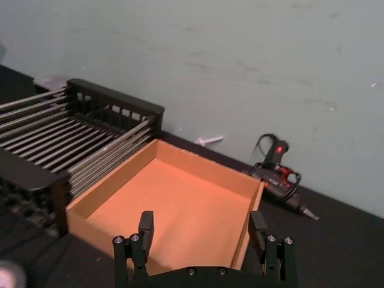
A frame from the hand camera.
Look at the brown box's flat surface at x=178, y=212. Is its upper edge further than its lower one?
Yes
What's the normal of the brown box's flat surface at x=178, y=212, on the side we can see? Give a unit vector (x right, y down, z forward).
[0.17, -0.85, -0.50]
